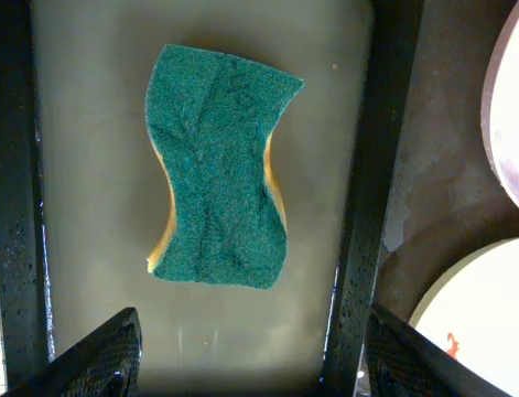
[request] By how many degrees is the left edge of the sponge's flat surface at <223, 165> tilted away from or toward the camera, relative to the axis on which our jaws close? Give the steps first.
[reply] Normal (right, down, forward): x=0.10, y=0.24, z=-0.97
Line between the fingertips: x=1.00, y=0.01, z=0.01
Result: Toward by 5°
